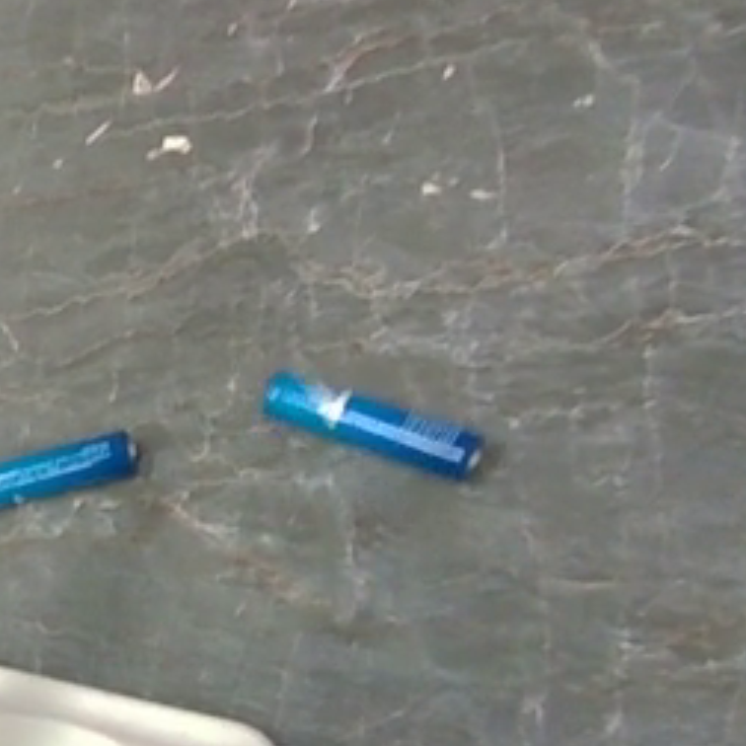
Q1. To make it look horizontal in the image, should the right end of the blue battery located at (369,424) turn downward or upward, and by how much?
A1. turn it 18 degrees up

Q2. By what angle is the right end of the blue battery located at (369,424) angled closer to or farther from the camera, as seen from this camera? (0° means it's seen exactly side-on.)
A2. 11 degrees closer

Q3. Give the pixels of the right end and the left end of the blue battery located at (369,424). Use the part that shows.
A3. (480,459) and (264,390)

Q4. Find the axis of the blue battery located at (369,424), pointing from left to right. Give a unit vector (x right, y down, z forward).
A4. [0.93, 0.32, -0.20]

